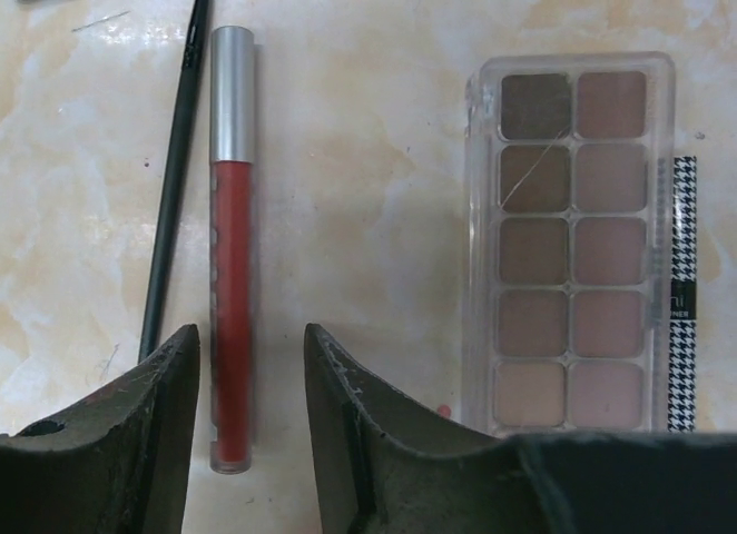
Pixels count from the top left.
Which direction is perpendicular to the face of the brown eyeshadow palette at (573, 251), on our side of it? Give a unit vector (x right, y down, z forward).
(0.13, 0.04, -0.99)
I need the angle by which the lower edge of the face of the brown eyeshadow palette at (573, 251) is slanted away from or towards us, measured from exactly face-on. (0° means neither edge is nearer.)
1 degree away
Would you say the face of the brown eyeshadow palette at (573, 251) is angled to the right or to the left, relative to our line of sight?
right
